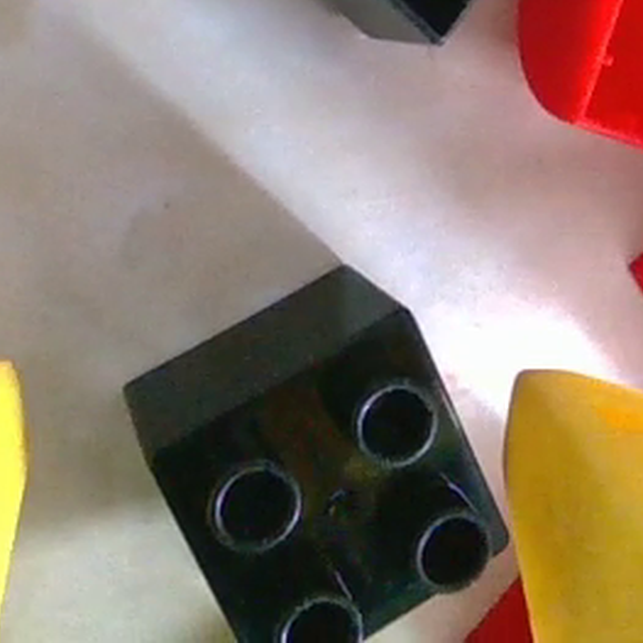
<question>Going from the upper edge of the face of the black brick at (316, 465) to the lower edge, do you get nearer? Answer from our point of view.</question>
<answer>no</answer>
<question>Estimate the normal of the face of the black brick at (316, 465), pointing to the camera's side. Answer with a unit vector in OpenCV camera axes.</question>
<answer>x=0.28, y=0.27, z=-0.92</answer>
